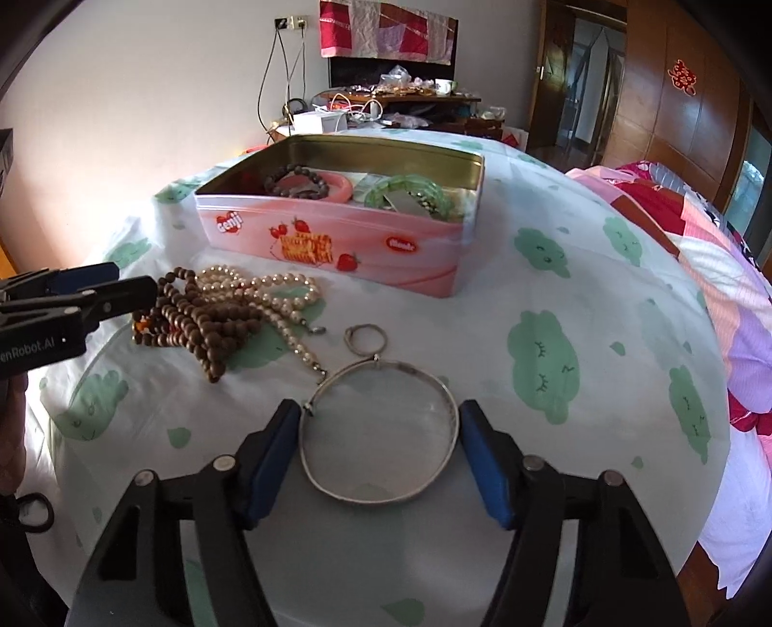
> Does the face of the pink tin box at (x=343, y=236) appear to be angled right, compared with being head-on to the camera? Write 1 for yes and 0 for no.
0
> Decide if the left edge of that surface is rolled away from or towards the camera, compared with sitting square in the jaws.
away
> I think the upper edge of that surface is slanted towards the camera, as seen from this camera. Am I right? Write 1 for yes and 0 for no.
1
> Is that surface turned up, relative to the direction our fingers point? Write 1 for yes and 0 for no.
0
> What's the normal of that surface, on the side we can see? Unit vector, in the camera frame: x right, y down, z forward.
x=-0.32, y=0.66, z=-0.68
